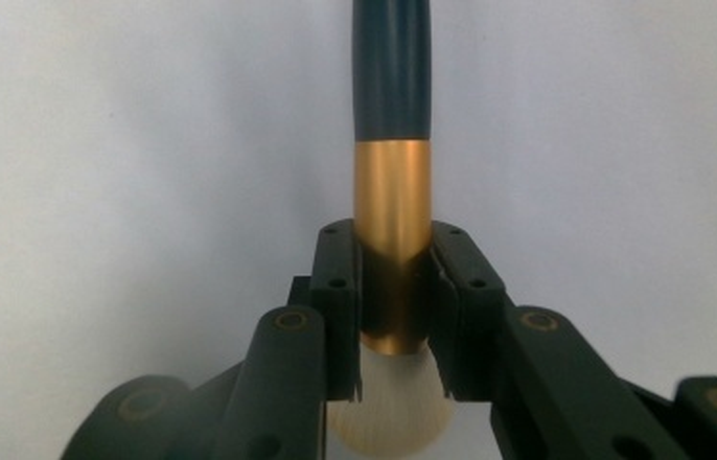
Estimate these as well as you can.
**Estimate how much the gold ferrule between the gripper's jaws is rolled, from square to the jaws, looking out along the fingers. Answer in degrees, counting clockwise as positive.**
-3

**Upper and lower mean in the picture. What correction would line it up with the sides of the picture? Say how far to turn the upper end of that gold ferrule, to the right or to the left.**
Turn it right by 1 degree

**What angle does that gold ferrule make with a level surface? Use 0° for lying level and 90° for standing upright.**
9 degrees

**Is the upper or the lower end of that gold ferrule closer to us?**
Upper

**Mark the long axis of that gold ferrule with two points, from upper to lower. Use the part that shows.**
(391, 141) and (396, 353)

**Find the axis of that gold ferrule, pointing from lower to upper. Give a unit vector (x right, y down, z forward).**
[-0.05, -0.94, -0.34]

